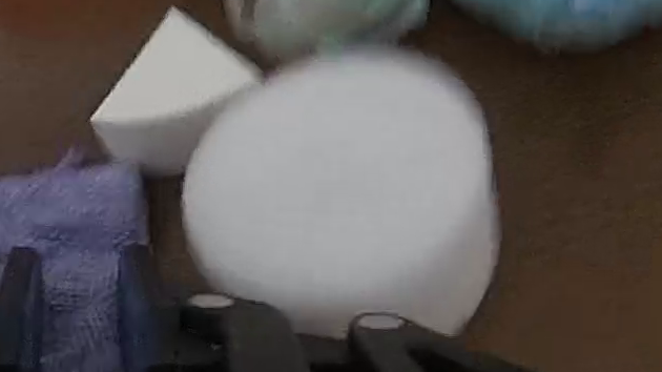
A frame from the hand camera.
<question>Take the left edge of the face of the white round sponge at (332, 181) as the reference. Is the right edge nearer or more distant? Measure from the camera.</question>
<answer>nearer</answer>
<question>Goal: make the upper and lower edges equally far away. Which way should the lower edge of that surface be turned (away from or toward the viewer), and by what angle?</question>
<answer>turn it away from the viewer by 36 degrees</answer>
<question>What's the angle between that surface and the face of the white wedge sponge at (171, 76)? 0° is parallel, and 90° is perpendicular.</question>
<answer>3 degrees</answer>
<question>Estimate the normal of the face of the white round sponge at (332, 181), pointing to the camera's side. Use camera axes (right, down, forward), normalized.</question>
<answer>[-0.20, -0.56, -0.80]</answer>
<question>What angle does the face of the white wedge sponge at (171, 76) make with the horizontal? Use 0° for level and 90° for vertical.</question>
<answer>1 degree</answer>
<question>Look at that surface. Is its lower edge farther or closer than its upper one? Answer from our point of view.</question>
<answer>closer</answer>
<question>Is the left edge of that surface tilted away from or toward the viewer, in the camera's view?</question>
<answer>away</answer>
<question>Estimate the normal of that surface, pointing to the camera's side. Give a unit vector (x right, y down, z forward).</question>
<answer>[-0.19, -0.61, -0.77]</answer>
